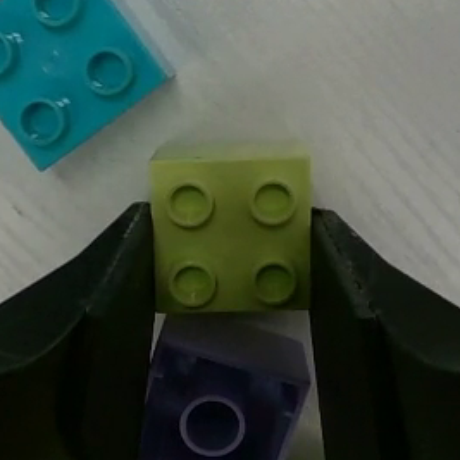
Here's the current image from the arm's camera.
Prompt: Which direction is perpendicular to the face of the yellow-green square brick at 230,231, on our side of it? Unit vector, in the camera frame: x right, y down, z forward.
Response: [-0.05, 0.21, -0.98]

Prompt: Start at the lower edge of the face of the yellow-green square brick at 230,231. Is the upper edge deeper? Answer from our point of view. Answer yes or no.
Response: no

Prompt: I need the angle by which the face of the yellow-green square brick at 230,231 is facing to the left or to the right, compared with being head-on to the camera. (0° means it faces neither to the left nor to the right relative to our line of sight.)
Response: to the left by 3 degrees

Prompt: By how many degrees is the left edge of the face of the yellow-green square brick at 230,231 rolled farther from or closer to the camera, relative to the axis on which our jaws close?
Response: farther from the camera by 2 degrees

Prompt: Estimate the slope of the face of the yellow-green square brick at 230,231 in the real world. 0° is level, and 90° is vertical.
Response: 5 degrees

